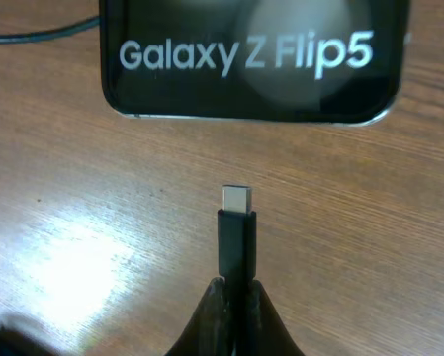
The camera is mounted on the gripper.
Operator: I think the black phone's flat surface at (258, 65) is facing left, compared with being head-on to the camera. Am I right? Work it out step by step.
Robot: Normal (right, down, forward): x=-0.36, y=0.15, z=-0.92
Result: yes
